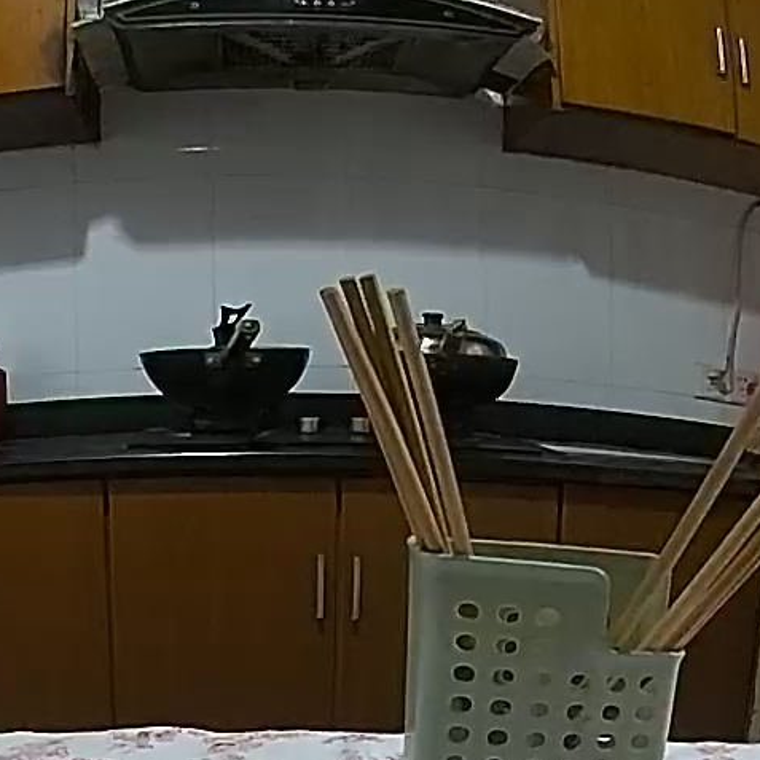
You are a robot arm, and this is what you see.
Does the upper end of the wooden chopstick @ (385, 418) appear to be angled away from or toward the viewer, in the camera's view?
toward
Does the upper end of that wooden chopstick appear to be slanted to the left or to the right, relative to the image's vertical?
left
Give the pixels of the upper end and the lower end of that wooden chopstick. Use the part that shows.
(331, 284) and (435, 555)
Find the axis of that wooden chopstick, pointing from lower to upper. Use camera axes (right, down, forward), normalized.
x=-0.33, y=-0.92, z=-0.23
